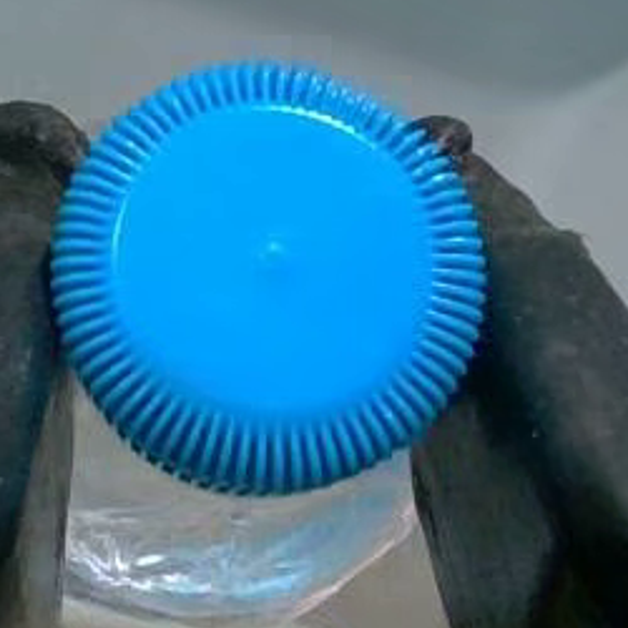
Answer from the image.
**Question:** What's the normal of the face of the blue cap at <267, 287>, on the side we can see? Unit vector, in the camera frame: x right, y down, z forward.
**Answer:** x=0.15, y=-0.05, z=-0.99

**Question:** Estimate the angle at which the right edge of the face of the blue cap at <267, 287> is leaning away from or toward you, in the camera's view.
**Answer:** Away by 6 degrees.

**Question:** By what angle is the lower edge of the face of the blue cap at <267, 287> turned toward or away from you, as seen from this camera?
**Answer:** Toward by 4 degrees.

